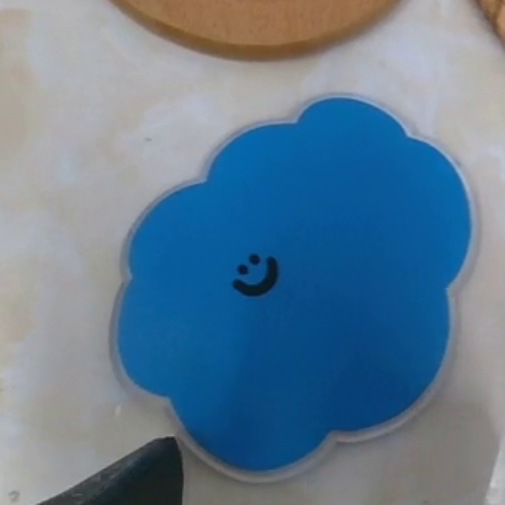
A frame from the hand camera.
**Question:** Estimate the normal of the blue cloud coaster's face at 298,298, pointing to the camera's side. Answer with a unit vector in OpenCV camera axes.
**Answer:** (-0.01, -0.13, -0.99)

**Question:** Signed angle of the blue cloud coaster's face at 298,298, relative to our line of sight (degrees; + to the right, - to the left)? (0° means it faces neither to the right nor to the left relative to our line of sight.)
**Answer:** 3

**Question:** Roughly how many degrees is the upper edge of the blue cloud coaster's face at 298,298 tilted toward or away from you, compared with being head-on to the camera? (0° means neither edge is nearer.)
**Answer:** away by 4 deg

